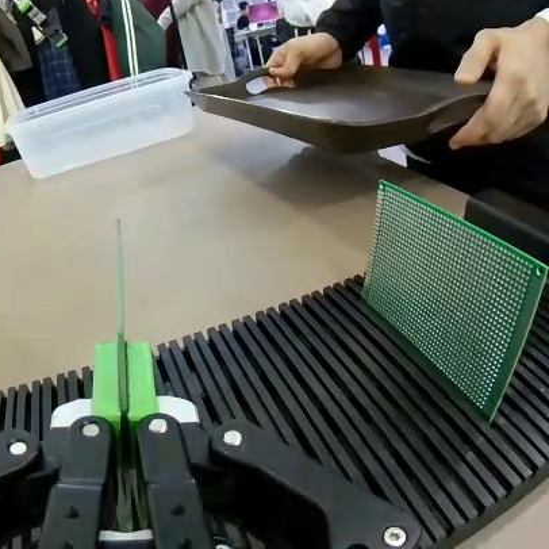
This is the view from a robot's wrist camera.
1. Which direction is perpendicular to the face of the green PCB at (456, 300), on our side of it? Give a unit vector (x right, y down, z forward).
x=-0.91, y=0.11, z=-0.41
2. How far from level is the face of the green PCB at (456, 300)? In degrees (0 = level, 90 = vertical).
76 degrees
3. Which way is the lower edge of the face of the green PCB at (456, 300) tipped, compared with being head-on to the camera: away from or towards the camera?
away from the camera
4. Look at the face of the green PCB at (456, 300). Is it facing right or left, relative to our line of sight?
left
